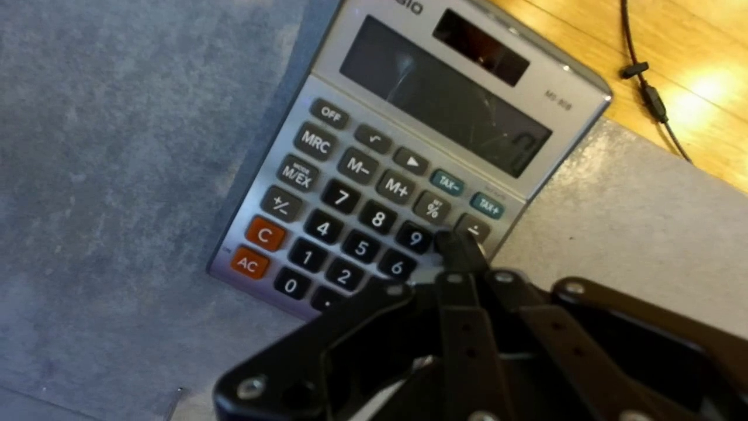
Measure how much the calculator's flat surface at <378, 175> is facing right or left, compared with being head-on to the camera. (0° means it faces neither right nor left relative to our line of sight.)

4° right

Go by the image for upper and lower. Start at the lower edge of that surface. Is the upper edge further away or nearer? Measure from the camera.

nearer

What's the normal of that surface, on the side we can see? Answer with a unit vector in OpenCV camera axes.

[0.06, 0.25, -0.97]

